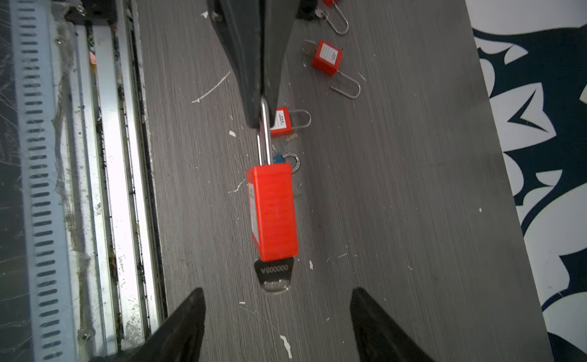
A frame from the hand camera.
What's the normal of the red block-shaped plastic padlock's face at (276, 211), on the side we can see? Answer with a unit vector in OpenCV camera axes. [0.30, 0.03, -0.95]
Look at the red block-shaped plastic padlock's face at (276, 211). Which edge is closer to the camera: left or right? the left edge
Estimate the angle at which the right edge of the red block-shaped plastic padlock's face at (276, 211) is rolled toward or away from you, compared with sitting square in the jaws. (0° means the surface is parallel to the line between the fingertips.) away from me by 13°
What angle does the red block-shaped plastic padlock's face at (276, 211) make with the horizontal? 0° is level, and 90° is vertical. 9°
